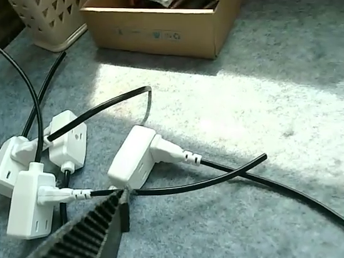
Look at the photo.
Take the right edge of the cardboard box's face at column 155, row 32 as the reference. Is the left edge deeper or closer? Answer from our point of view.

Deeper.

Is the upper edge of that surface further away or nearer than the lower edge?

Nearer.

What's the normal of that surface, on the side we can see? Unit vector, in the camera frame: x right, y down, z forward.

x=-0.37, y=0.78, z=-0.51

